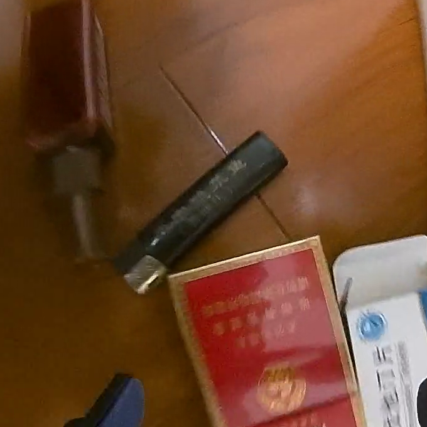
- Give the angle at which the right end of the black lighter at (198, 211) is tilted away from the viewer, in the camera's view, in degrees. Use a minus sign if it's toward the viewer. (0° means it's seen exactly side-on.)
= 4
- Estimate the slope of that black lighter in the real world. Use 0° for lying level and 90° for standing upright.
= 2 degrees
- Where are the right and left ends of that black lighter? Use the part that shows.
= (278, 147) and (122, 279)
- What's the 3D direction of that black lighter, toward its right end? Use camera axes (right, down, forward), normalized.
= [0.76, -0.64, 0.10]
